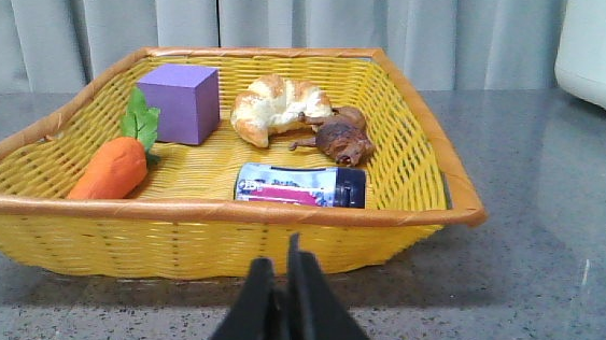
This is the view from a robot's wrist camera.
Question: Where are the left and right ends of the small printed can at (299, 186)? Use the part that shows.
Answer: (235, 180) and (365, 192)

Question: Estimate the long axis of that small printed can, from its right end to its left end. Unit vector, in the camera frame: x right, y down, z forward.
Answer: [-0.98, -0.08, 0.16]

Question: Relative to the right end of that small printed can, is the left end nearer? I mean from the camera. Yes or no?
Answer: no

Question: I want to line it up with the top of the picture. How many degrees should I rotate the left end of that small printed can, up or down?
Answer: turn it 5° down

